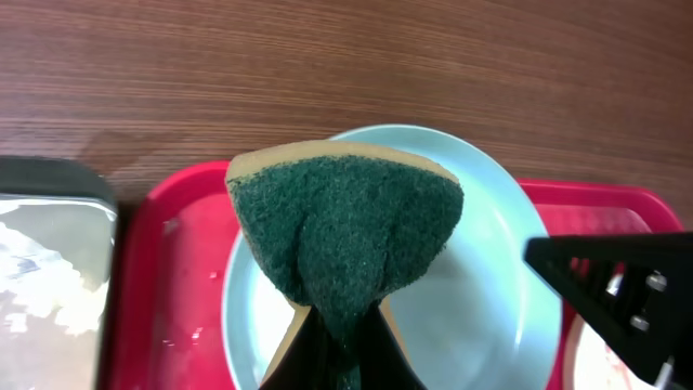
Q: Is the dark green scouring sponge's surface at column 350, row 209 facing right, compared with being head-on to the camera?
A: Yes.
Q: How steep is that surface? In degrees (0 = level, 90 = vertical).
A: 23°.
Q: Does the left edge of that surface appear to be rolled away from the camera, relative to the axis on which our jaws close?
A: No.
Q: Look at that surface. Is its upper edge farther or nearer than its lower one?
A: Nearer.
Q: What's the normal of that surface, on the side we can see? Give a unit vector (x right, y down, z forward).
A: [0.16, 0.12, -0.98]
